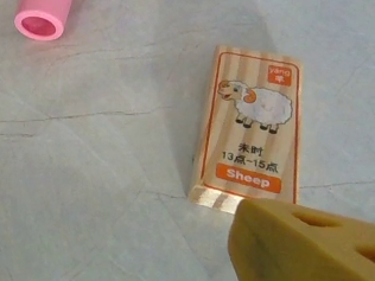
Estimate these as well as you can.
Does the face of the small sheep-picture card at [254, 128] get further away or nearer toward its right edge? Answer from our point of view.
further away
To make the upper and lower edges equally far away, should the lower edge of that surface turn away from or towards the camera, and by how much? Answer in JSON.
{"turn": "away", "degrees": 31}
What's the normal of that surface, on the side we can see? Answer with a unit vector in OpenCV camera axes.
x=0.12, y=-0.48, z=-0.87
